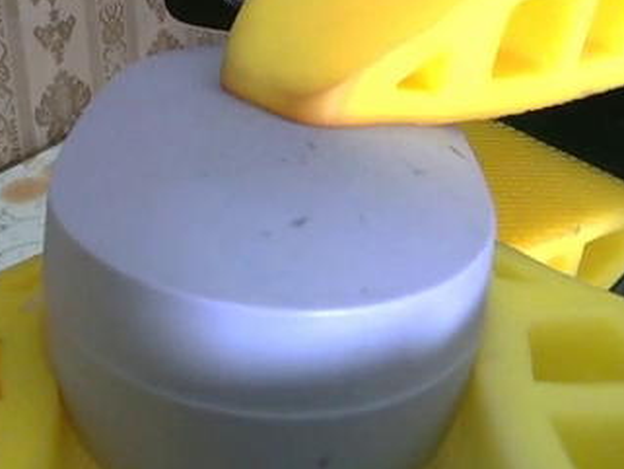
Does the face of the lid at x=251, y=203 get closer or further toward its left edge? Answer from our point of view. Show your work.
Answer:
Normal (right, down, forward): (0.12, -0.79, -0.60)
Result: closer
